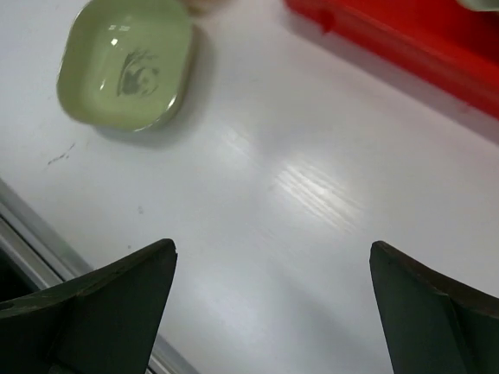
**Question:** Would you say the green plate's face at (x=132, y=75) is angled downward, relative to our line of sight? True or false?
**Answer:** False

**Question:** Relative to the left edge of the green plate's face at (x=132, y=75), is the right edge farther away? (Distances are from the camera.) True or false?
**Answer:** False

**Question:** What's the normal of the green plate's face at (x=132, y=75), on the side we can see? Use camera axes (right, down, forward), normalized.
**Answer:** x=-0.31, y=-0.15, z=-0.94

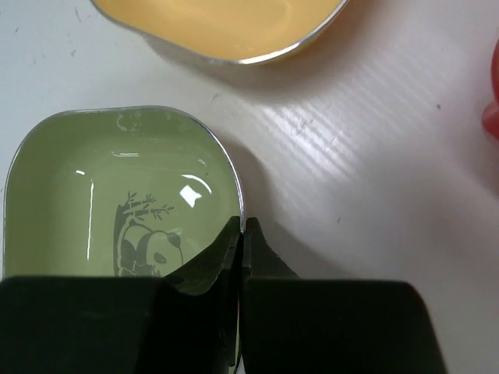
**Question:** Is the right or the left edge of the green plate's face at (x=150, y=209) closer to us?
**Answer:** The right edge

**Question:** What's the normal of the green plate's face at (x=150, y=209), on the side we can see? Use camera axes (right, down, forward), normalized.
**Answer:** x=-0.32, y=0.05, z=-0.95

